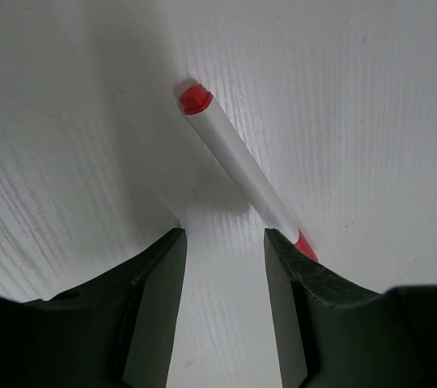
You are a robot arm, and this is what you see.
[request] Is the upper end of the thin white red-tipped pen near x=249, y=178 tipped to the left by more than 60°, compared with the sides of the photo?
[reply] No.
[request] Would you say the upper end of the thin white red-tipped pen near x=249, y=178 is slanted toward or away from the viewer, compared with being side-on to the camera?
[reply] Toward the viewer.
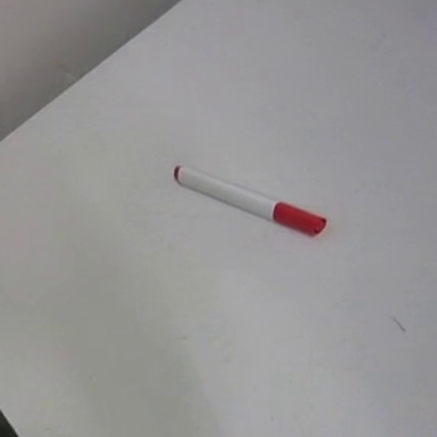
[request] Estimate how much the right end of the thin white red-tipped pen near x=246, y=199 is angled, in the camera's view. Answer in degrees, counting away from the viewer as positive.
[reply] -39
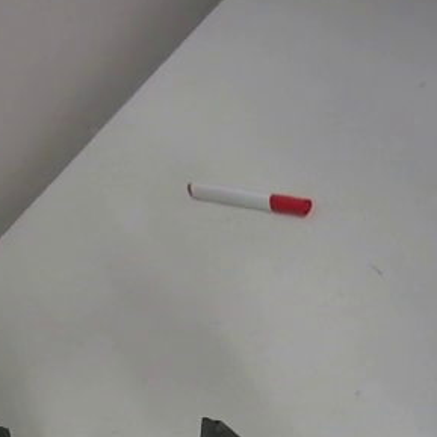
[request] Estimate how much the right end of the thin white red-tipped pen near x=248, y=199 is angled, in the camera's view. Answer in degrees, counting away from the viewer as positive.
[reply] -45
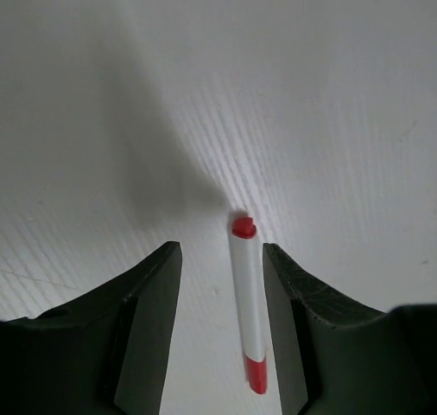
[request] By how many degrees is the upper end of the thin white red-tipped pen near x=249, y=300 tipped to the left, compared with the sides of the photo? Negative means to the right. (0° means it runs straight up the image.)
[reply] 5
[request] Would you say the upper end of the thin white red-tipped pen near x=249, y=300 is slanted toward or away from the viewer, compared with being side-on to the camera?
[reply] Toward the viewer.
